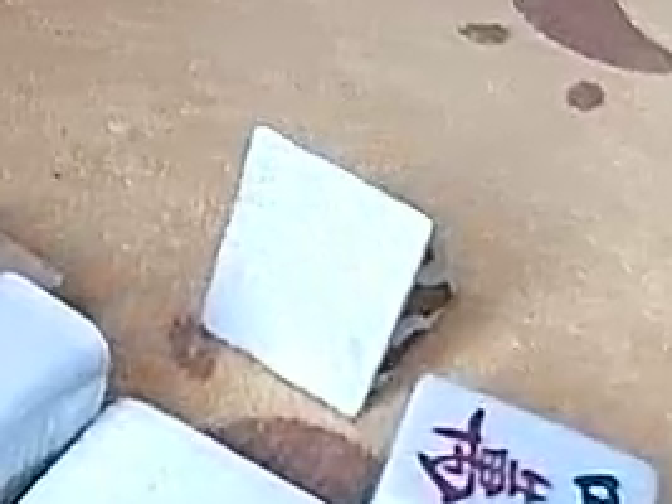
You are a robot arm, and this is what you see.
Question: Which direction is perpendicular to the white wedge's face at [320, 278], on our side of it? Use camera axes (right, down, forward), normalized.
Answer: (-0.46, 0.50, -0.74)

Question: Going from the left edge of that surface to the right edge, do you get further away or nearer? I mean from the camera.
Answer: Nearer.

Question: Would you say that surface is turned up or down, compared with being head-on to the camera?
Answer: Down.

